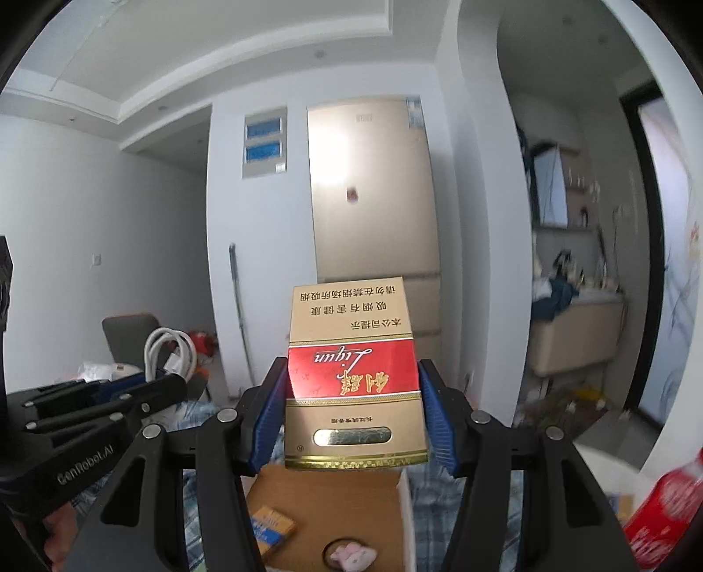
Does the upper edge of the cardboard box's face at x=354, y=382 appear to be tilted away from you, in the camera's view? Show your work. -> Normal (right, down, forward): (-0.05, -0.59, -0.81)
Result: yes
